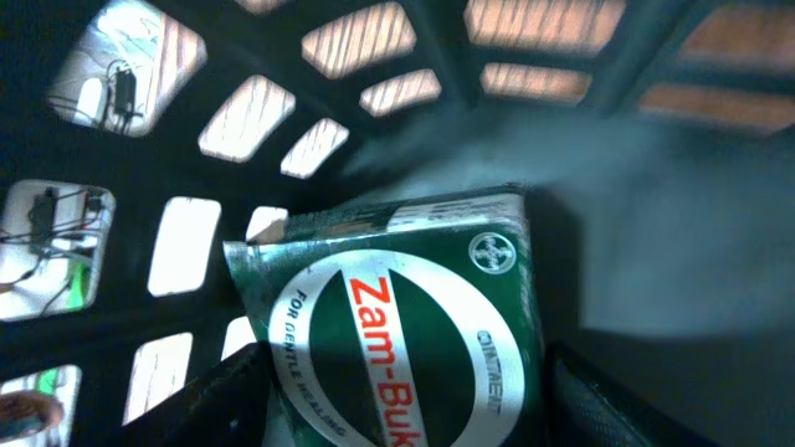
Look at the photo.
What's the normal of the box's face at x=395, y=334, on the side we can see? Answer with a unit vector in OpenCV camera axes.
[-0.21, 0.25, -0.95]
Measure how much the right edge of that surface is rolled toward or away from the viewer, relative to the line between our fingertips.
Toward the viewer by 12 deg
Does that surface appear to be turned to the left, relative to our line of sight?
Yep
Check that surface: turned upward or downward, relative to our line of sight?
Downward
